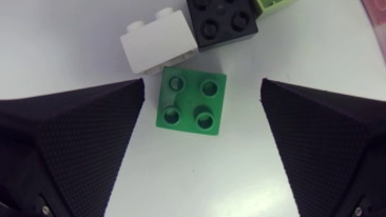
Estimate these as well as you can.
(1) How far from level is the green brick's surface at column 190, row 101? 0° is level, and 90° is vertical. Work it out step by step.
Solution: Normal (right, down, forward): [-0.05, 0.15, -0.99]
Up: [-0.04, 0.13, -0.99]
Result: 1°
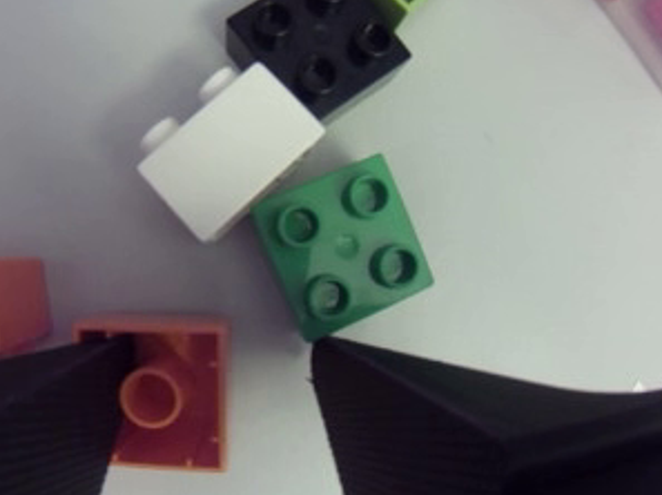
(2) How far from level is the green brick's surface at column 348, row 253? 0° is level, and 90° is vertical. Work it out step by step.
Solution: Normal (right, down, forward): [0.18, -0.02, -0.98]
Up: [0.19, -0.01, -0.98]
Result: 1°
